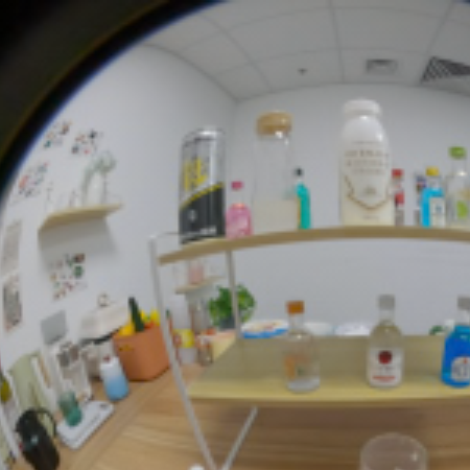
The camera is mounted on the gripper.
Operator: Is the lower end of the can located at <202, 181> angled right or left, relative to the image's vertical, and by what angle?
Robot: 3° left
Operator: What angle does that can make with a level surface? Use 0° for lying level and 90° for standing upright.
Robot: 89°
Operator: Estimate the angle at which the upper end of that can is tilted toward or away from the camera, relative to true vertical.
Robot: 0°
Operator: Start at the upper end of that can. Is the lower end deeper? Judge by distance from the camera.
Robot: no
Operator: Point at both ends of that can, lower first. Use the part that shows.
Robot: <202, 239> and <208, 126>
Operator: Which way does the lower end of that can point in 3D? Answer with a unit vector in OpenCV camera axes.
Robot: x=0.08, y=0.99, z=-0.07
